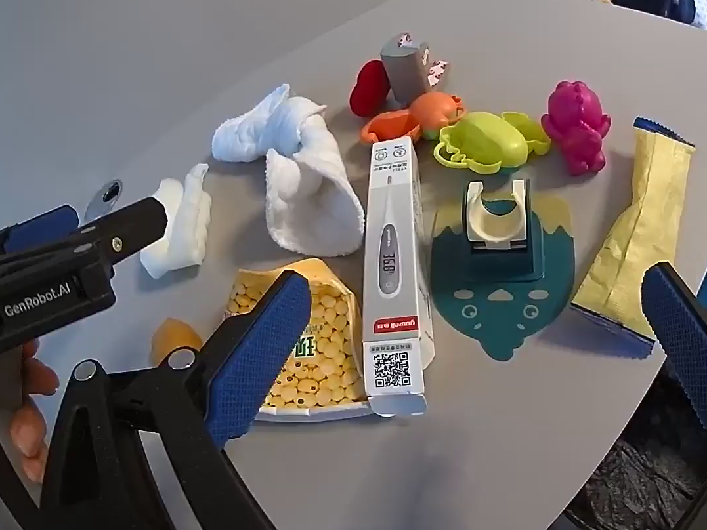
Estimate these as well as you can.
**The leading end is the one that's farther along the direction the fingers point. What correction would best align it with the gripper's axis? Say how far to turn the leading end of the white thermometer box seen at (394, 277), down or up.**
turn it down by 27 deg

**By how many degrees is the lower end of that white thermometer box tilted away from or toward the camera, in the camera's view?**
toward the camera by 36 deg

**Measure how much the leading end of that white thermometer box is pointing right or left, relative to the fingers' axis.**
left by 8 deg

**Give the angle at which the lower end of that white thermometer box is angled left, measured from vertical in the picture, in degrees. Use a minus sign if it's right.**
0

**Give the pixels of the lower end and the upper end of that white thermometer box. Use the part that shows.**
(398, 415) and (397, 136)

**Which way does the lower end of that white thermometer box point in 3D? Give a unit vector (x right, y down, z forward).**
(-0.07, 0.83, -0.55)

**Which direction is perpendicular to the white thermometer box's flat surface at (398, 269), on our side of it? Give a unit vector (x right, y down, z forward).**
(-0.31, -0.54, -0.78)

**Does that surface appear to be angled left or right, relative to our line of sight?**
left

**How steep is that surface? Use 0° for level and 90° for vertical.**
1 deg

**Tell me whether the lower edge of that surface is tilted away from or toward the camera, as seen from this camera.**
toward the camera

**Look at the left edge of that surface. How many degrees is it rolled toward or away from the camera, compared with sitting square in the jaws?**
away from the camera by 5 deg

